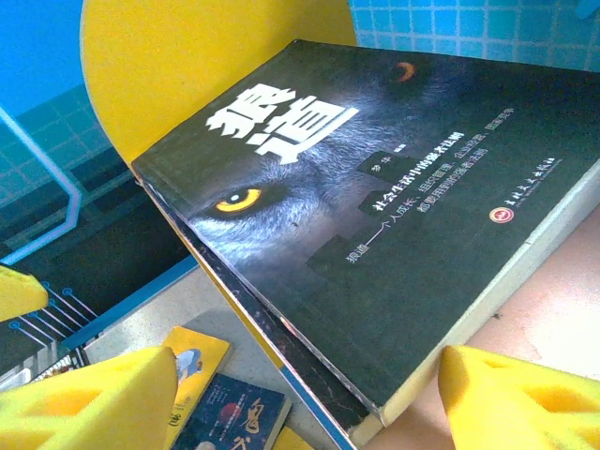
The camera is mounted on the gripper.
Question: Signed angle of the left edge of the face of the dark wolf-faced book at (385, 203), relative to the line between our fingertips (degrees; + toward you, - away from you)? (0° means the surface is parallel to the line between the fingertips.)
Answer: -19

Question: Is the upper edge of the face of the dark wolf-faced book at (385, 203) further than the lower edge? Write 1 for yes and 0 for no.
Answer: 1

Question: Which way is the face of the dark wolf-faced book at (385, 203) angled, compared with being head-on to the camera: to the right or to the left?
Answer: left

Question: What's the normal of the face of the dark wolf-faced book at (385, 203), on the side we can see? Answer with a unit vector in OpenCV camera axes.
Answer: x=-0.35, y=-0.67, z=-0.66

